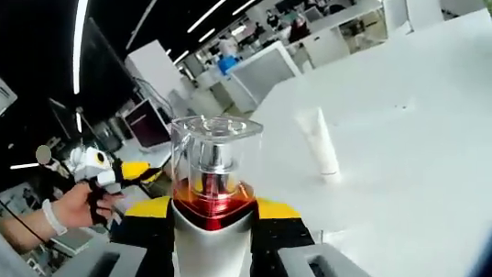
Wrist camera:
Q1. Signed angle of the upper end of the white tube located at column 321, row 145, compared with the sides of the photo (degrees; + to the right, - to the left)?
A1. -20

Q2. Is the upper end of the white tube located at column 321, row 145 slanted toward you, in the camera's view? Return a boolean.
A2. True

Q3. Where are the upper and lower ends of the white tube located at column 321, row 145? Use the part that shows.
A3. column 306, row 108 and column 333, row 182

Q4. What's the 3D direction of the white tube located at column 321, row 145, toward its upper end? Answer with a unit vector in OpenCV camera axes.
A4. x=-0.48, y=-0.78, z=-0.39

